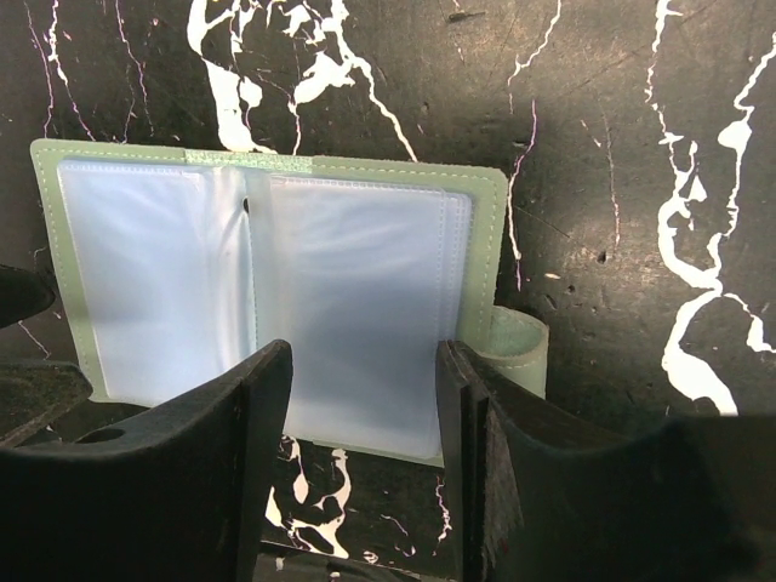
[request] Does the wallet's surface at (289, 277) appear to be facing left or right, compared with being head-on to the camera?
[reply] left
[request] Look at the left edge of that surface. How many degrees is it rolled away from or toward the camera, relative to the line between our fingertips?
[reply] 14° away
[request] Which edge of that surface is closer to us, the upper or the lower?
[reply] upper
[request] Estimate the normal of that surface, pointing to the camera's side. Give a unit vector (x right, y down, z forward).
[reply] x=-0.22, y=0.33, z=-0.92
